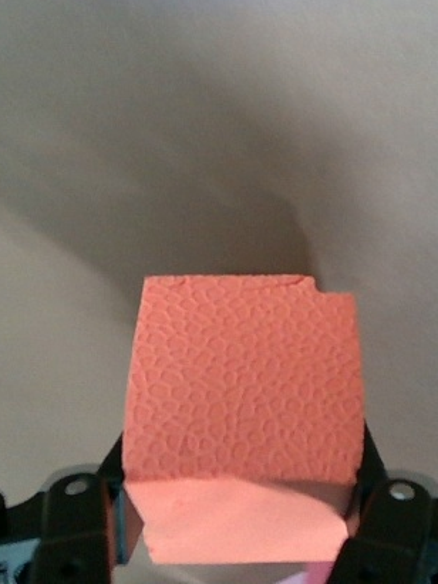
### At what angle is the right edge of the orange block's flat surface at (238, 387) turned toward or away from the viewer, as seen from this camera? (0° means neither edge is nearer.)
2 degrees toward the viewer

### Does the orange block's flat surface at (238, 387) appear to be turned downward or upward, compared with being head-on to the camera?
upward

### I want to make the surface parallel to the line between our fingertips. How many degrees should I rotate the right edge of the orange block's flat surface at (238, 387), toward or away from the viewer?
turn it 3 degrees toward the viewer

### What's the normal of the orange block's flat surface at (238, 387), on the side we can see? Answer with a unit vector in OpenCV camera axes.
(-0.06, -0.55, -0.83)

